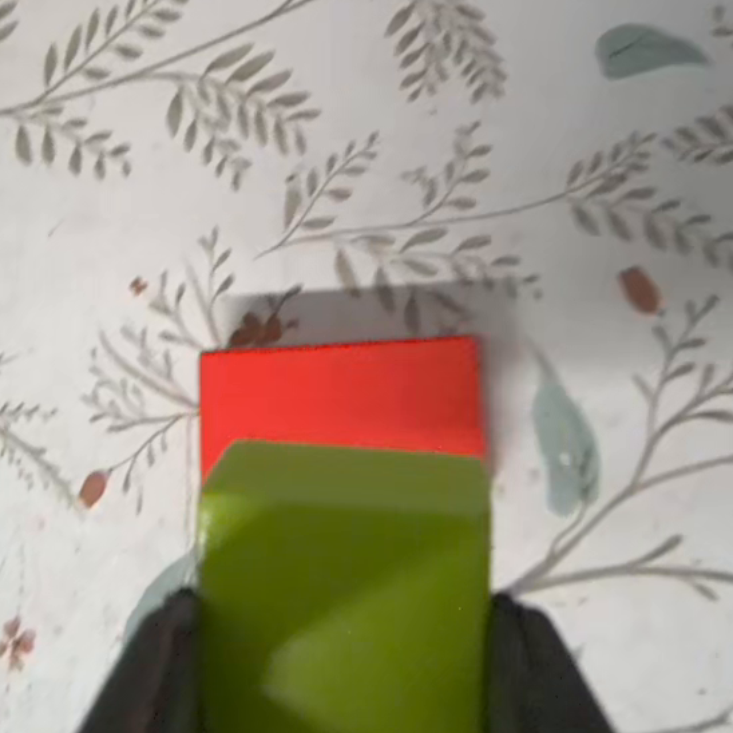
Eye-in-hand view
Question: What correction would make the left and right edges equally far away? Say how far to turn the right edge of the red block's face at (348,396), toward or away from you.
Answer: Turn it away from me by 15 deg

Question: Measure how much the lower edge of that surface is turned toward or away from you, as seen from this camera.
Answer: Away by 5 deg

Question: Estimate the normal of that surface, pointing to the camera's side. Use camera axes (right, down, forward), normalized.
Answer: [-0.25, 0.06, -0.97]

